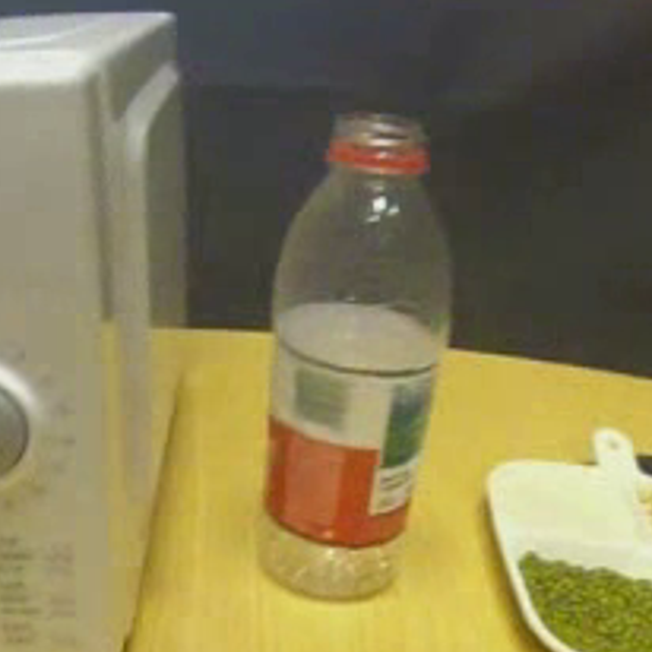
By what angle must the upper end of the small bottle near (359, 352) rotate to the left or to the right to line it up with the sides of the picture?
Turn it 7° to the left.

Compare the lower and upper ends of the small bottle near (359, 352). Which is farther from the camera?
The lower end.

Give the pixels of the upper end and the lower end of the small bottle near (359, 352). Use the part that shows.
(380, 114) and (325, 597)

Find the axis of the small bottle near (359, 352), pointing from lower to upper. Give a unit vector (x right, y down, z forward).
x=0.10, y=-0.97, z=-0.24

